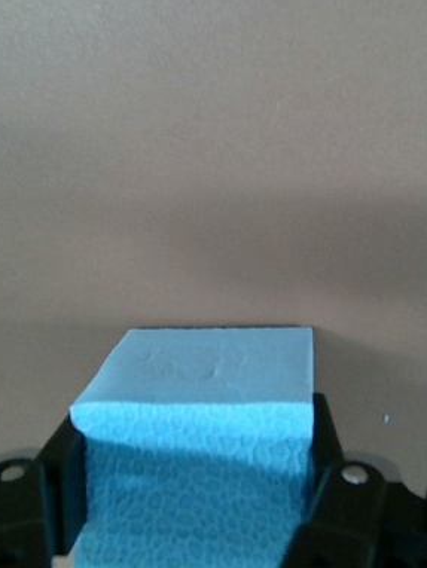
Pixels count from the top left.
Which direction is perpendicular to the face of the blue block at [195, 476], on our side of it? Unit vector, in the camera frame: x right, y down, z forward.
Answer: x=-0.14, y=0.19, z=-0.97
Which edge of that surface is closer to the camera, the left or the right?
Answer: The right edge.
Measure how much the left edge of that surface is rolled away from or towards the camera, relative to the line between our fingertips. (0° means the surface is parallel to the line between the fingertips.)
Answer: Away from the camera by 5°.
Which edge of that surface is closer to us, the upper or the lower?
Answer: The upper edge.
